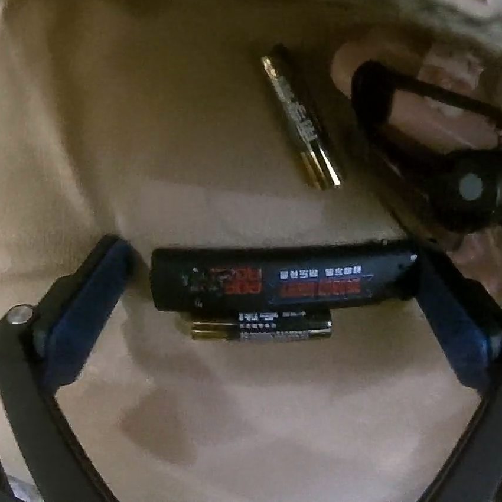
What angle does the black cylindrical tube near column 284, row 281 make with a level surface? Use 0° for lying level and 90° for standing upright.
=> 2°
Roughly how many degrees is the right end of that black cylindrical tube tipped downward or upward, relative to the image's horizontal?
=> 3° up
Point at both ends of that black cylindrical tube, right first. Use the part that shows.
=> column 418, row 266 and column 149, row 282
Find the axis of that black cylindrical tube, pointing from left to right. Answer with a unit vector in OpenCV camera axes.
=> [1.00, -0.04, -0.04]
